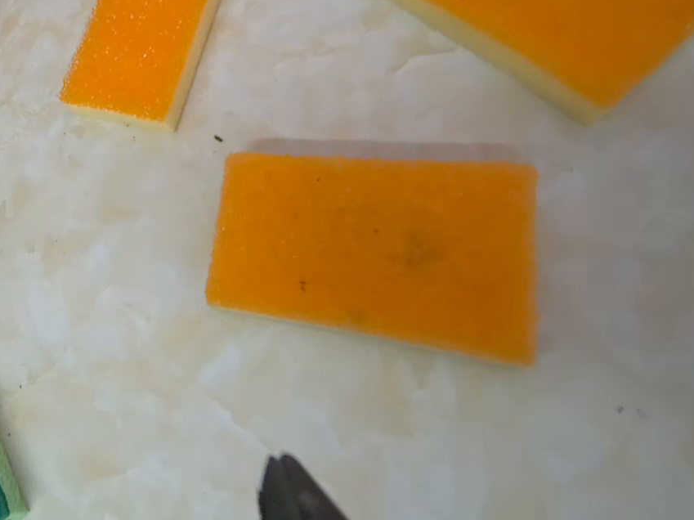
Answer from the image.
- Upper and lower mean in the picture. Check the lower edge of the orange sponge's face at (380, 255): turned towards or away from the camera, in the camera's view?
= towards the camera
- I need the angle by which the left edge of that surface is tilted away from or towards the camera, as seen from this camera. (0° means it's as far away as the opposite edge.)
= 1 degree away from the camera
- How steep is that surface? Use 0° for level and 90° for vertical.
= 1 degree
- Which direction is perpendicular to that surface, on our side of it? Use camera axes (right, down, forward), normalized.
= (-0.07, -0.21, -0.98)
